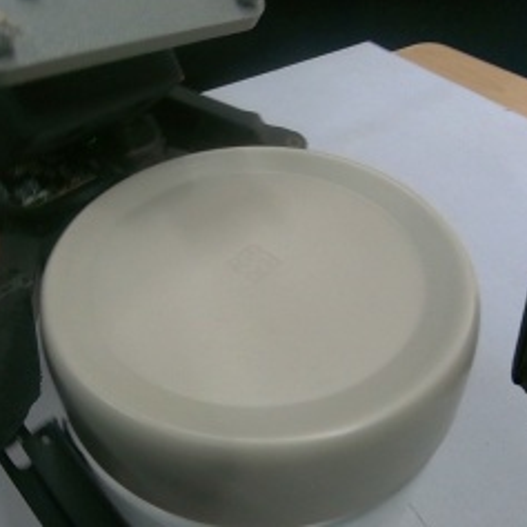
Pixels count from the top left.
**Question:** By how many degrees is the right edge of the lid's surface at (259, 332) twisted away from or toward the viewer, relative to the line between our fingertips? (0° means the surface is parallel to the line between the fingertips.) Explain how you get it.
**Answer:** Normal (right, down, forward): x=0.05, y=-0.66, z=-0.75
Line between the fingertips: x=1.00, y=0.00, z=0.07
Result: 1 deg toward.

